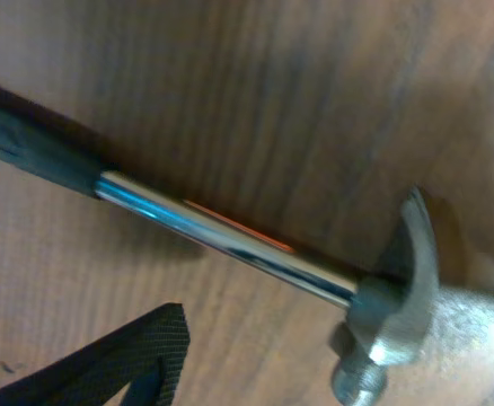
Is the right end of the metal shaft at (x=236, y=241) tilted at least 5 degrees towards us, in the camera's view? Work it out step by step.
Ends: right (x=354, y=294); left (x=98, y=180)
Axis, left to right (right, down, forward): x=0.87, y=0.40, z=-0.29
Result: Yes
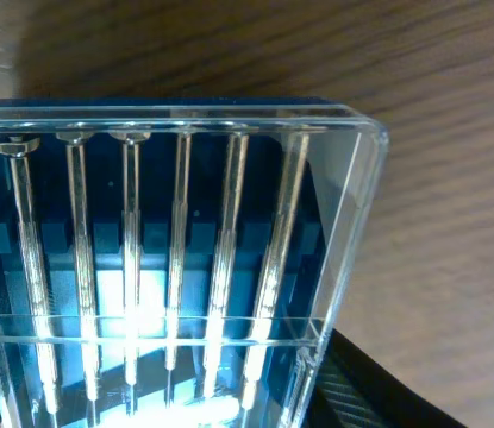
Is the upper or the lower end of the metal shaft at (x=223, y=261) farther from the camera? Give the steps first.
Ends: upper (x=239, y=133); lower (x=206, y=397)
Axis, lower to upper (right, down, forward): x=0.12, y=-0.92, z=-0.38
Result: Lower
